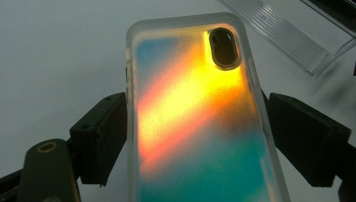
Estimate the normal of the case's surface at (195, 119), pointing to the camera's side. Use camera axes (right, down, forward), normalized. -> [-0.04, -0.29, -0.96]
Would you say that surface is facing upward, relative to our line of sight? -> yes
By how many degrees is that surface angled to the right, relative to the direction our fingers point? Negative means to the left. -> -3
